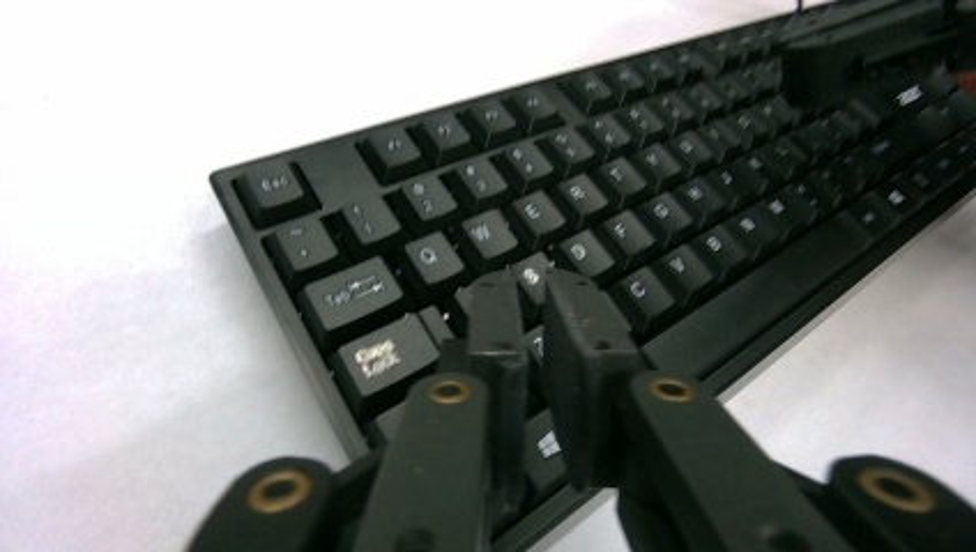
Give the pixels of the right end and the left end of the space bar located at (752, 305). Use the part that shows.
(861, 227) and (658, 372)
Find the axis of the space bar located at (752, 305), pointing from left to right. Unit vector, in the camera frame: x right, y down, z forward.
x=0.81, y=-0.38, z=0.44
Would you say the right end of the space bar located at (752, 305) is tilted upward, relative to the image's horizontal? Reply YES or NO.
YES
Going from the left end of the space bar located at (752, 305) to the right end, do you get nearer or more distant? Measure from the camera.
More distant.
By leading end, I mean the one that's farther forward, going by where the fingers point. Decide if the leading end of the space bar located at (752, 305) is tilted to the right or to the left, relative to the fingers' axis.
Right.
